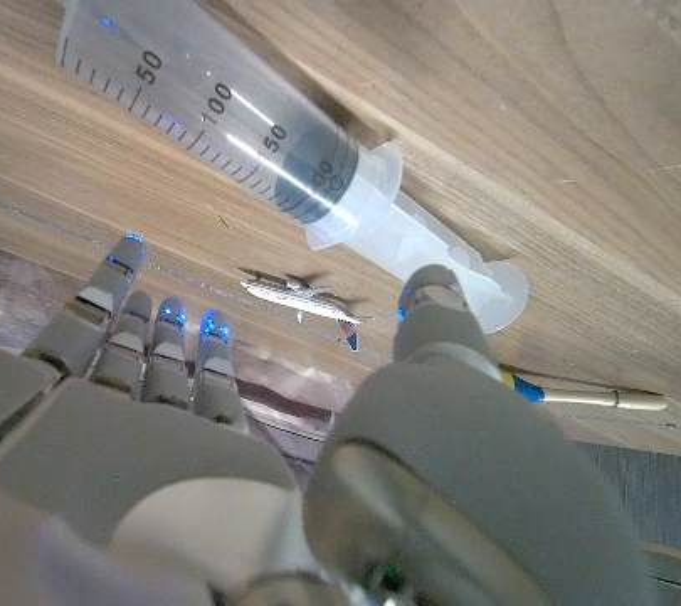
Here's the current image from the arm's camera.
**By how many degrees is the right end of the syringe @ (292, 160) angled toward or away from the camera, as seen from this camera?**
41° away

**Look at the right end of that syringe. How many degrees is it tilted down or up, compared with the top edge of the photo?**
32° down

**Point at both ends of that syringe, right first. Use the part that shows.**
(525, 306) and (62, 16)

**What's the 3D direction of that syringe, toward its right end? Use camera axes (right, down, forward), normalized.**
x=0.67, y=0.30, z=0.68

